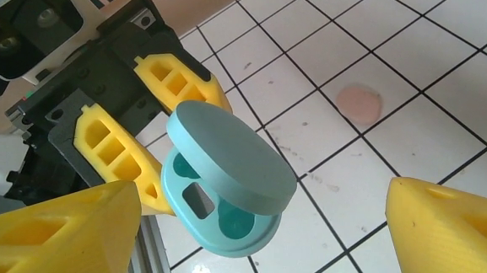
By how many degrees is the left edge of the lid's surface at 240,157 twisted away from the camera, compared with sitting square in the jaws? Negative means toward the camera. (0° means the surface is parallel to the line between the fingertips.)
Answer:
-38
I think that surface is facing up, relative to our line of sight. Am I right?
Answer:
yes
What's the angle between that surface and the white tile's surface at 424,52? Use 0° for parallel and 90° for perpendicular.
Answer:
65°
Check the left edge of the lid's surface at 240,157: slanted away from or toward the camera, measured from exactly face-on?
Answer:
toward
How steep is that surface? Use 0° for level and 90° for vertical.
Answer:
65°
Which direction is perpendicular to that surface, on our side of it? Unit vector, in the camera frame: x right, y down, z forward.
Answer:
x=0.59, y=-0.69, z=-0.42
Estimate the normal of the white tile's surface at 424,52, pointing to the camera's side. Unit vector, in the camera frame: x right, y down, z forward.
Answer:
x=-0.38, y=-0.44, z=-0.81
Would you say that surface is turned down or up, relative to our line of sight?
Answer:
up
